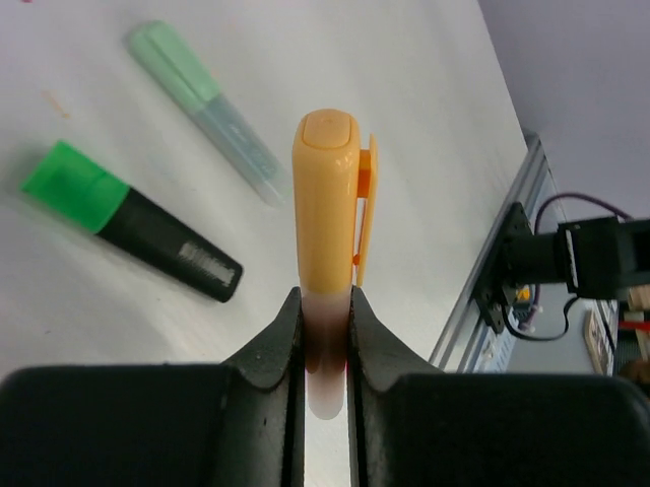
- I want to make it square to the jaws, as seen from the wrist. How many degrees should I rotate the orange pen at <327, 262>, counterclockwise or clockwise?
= Turn it 2 deg CCW
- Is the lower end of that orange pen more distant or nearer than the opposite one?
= More distant
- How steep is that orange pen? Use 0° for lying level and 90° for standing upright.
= 33 deg
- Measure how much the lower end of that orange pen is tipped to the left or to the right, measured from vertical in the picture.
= 1 deg left
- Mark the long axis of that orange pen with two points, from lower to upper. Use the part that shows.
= <323, 418> and <331, 109>
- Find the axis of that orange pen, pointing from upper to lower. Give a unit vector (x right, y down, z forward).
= [-0.01, 0.78, 0.62]
